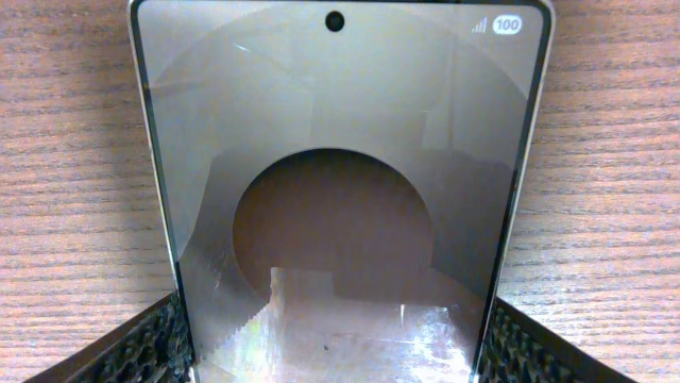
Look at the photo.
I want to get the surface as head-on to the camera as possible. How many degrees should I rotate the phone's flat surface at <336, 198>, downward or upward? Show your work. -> Normal (right, down, forward): (-0.04, 0.38, -0.92)
Result: Turn it upward by 23 degrees.
